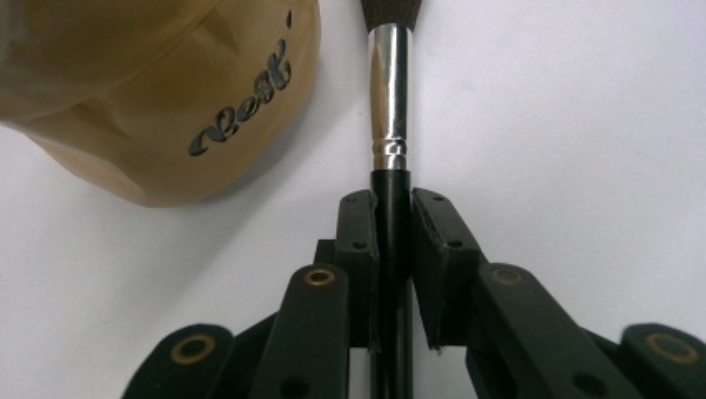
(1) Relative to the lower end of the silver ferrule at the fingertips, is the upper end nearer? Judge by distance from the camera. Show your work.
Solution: Ends: upper (390, 24); lower (389, 168)
Axis, lower to upper (right, down, forward): x=0.02, y=-0.99, z=0.13
Result: no
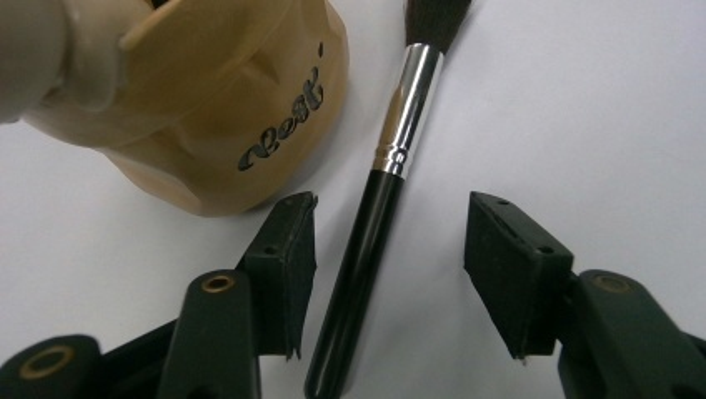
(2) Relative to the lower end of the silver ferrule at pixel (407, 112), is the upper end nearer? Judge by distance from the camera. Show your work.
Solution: Ends: upper (430, 46); lower (385, 172)
Axis, lower to upper (right, down, forward): x=0.34, y=-0.93, z=0.13
Result: no
